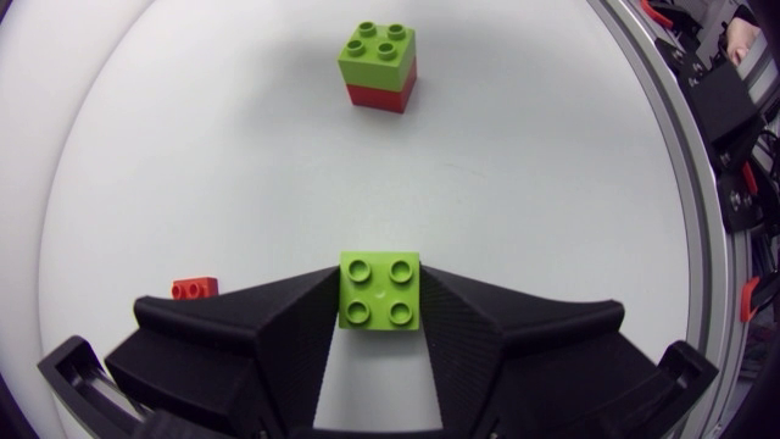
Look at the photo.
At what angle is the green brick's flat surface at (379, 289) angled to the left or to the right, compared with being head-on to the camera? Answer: 2° left
